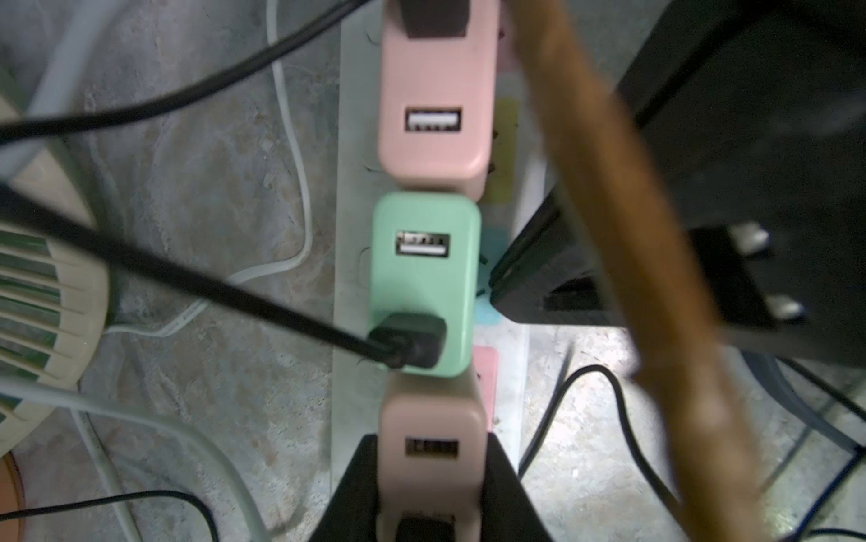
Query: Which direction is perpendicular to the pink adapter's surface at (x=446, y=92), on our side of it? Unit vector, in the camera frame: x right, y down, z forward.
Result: (-0.12, 0.11, -0.99)
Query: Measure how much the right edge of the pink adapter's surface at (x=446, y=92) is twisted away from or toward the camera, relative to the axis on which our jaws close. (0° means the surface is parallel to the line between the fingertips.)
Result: 7° toward
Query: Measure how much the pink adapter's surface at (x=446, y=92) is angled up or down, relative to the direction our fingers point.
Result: 20° up
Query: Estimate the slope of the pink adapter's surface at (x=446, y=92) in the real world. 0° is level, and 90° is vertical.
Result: 1°
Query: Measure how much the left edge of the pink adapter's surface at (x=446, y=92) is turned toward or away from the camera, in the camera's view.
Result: 5° away
